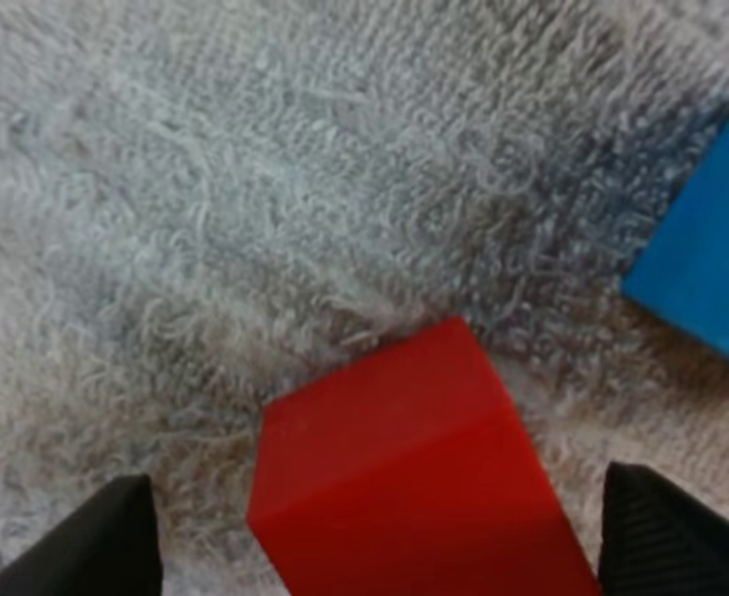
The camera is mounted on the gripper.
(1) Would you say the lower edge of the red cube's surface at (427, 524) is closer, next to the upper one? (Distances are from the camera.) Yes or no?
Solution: No.
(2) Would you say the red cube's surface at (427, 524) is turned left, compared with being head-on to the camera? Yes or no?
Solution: No.
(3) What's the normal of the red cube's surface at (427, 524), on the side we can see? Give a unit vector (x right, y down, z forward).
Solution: (0.08, 0.29, -0.95)
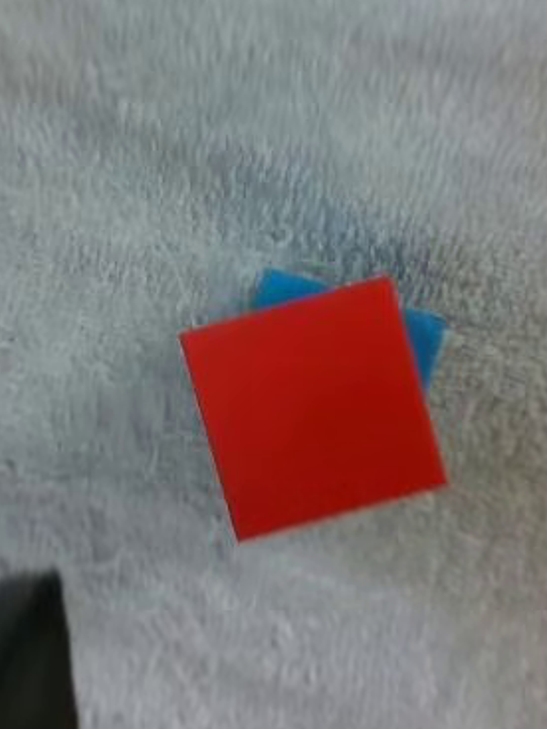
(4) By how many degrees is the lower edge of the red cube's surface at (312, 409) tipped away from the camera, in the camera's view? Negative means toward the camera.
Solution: 7
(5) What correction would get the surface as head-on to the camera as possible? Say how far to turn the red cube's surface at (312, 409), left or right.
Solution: Turn it left by 2°.
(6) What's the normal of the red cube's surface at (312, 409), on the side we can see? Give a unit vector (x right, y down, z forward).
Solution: (0.01, 0.08, -1.00)
